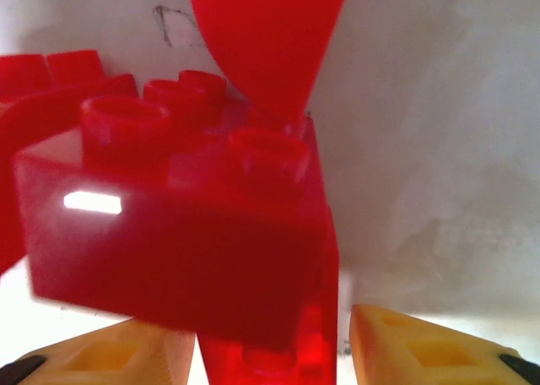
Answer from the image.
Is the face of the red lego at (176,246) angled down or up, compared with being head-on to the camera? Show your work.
Normal (right, down, forward): [-0.05, 0.37, -0.93]
Result: down
